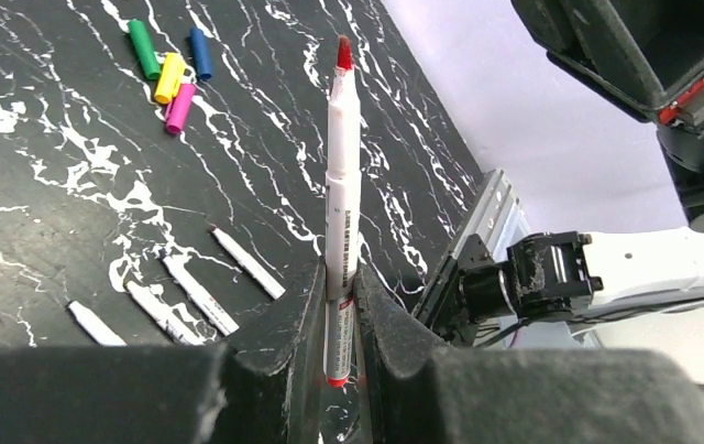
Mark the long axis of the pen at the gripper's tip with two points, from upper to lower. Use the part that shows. <347, 36> and <337, 386>
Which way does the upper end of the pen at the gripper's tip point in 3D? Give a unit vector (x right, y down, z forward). [0.04, -0.83, -0.55]
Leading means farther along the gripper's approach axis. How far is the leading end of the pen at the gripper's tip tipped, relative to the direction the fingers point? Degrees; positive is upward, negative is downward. 73
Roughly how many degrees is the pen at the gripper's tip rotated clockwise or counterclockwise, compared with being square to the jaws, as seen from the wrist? CW by 2°
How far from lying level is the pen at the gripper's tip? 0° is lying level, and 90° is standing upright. 39°
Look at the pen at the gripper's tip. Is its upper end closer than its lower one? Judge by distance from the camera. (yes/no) yes
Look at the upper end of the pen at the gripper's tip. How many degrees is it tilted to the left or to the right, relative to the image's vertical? right by 2°
